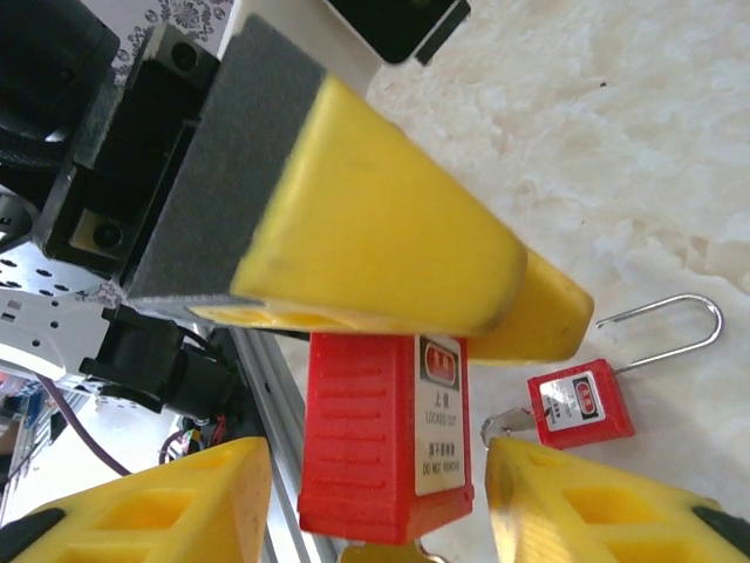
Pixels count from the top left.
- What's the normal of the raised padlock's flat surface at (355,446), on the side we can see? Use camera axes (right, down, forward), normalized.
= (-0.46, -0.27, -0.84)
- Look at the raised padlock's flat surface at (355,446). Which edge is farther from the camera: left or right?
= The left edge
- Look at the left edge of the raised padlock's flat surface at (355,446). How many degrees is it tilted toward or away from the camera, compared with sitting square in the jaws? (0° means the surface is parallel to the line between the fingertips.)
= Away from the camera by 28°
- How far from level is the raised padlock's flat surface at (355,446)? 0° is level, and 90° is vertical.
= 18°
